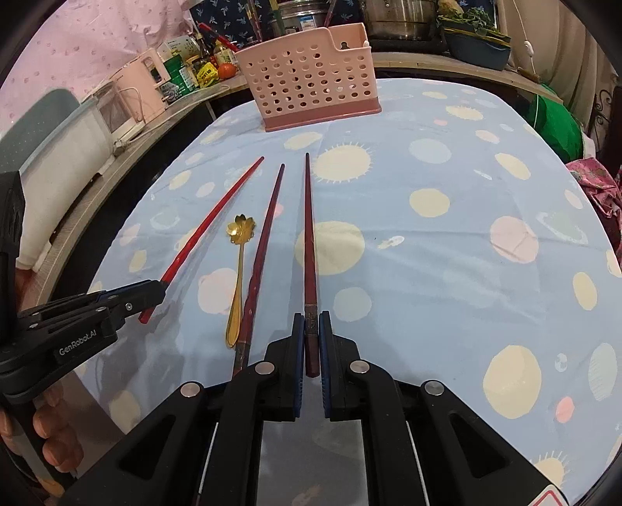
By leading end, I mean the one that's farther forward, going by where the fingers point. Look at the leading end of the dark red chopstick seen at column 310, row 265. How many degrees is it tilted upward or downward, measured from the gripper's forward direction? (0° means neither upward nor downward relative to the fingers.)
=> Up by 30 degrees.
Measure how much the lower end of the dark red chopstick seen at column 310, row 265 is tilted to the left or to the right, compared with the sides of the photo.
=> Right by 2 degrees.
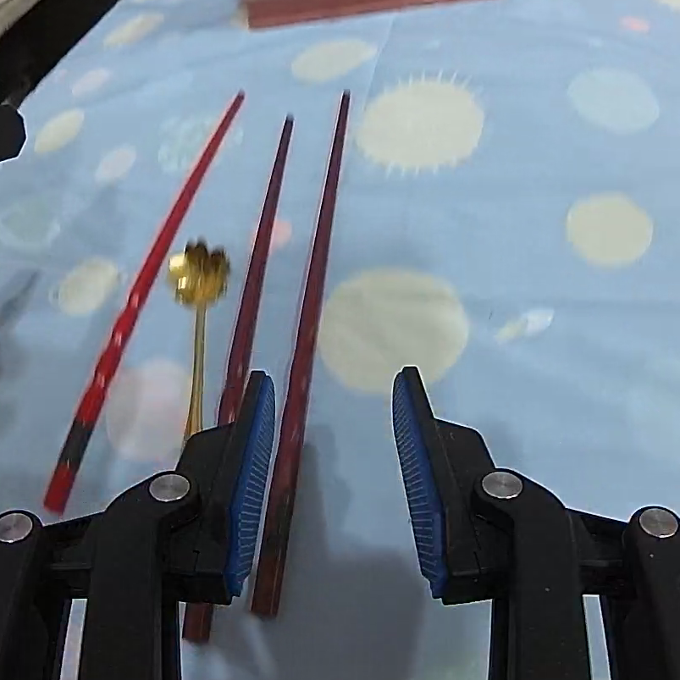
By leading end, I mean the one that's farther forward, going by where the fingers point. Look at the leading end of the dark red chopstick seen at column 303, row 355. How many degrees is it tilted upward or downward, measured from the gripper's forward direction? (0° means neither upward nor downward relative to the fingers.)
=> Up by 39 degrees.
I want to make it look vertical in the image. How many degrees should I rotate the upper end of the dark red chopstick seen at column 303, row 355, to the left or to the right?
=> Turn it left by 9 degrees.
